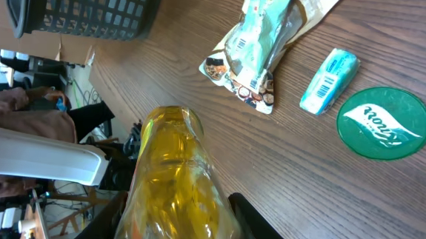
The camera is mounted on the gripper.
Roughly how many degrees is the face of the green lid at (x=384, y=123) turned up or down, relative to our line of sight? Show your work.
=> Normal (right, down, forward): x=-0.64, y=-0.01, z=-0.77
Result: 0°
